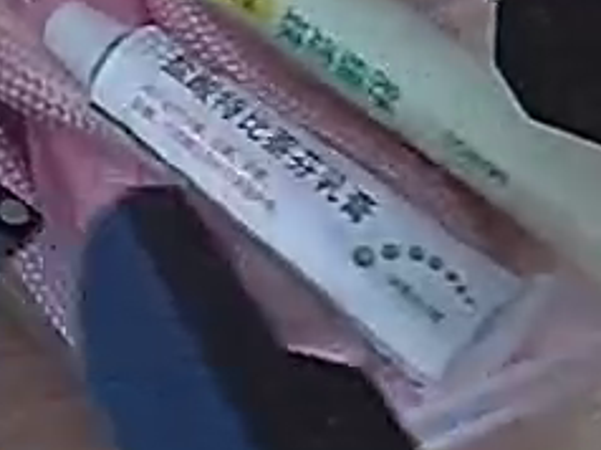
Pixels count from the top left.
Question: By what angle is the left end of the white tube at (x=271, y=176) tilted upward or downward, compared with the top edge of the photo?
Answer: up by 37 degrees

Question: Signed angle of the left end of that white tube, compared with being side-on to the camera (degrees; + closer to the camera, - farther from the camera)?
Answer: -19

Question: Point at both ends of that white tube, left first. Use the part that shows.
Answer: (x=53, y=11) and (x=485, y=342)

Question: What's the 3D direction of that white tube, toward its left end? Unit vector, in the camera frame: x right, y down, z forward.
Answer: [-0.76, -0.58, 0.29]

